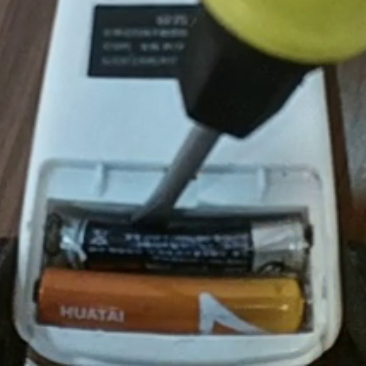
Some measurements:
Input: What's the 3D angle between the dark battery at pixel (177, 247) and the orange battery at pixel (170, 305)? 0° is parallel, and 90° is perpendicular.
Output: 4°
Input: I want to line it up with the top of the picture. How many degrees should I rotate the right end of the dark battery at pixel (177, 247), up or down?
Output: 0°
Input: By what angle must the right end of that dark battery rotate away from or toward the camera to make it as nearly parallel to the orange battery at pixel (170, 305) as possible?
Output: turn it 3° away from the camera
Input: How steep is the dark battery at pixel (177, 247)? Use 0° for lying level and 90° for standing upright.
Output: 22°
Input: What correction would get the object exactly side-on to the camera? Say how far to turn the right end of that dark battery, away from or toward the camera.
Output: turn it 1° away from the camera
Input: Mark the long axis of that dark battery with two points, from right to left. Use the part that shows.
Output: (310, 242) and (44, 243)
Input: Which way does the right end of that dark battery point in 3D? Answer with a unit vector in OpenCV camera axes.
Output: x=1.00, y=0.00, z=0.00
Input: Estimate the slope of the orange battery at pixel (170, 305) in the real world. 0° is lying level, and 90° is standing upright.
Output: 25°
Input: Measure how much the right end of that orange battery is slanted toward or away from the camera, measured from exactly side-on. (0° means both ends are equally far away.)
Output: 2° away
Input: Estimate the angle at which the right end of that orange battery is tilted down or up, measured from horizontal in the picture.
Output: 2° down
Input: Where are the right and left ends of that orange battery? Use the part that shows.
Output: (303, 305) and (38, 294)
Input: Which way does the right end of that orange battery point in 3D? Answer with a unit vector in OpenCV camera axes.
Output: x=1.00, y=0.04, z=0.04
